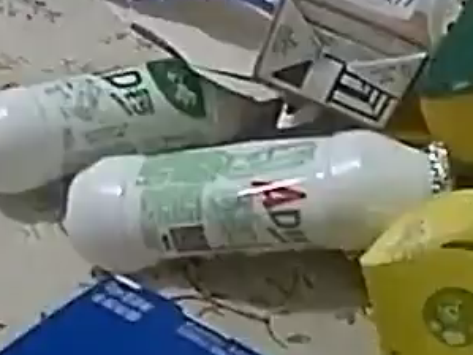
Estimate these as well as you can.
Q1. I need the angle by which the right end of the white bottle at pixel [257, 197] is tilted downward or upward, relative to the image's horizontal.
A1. 6 deg upward

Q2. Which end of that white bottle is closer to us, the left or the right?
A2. the right end

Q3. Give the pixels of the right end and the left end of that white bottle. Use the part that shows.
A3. [450, 181] and [65, 224]

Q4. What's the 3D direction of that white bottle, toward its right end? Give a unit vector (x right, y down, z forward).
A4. x=0.98, y=-0.11, z=-0.18

